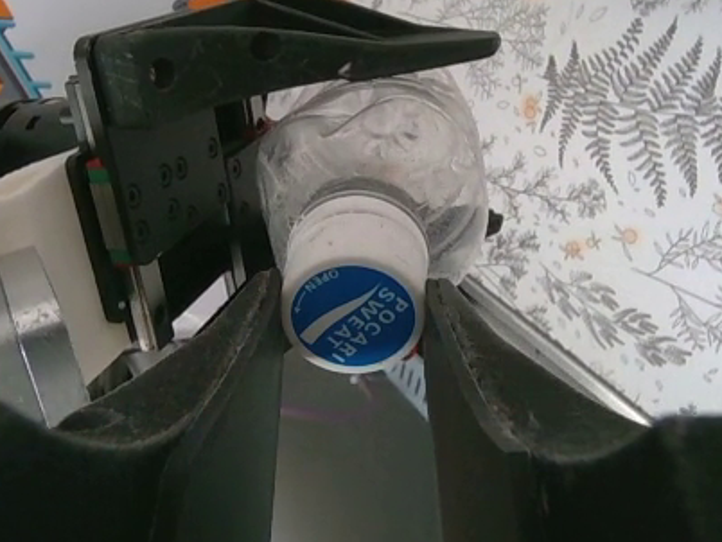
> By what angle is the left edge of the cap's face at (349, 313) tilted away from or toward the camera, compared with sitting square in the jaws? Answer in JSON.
{"direction": "none", "degrees": 0}
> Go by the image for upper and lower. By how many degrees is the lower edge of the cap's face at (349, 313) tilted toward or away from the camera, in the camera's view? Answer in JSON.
{"direction": "away", "degrees": 29}
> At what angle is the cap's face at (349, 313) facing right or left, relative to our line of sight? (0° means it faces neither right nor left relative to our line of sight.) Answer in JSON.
{"direction": "left", "degrees": 2}
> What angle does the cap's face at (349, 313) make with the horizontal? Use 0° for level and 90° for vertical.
56 degrees
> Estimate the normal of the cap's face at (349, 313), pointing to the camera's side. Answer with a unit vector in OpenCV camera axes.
[-0.01, 0.43, -0.90]
